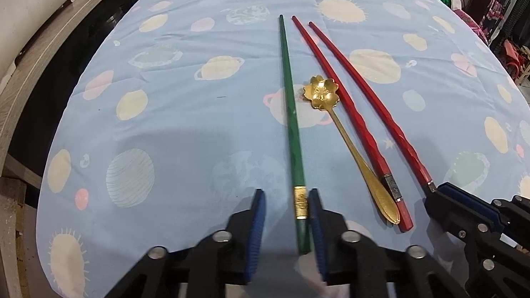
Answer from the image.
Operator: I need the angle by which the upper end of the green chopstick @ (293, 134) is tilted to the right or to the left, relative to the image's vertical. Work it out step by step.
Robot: Ends: upper (280, 15); lower (304, 254)
Result: 6 degrees left
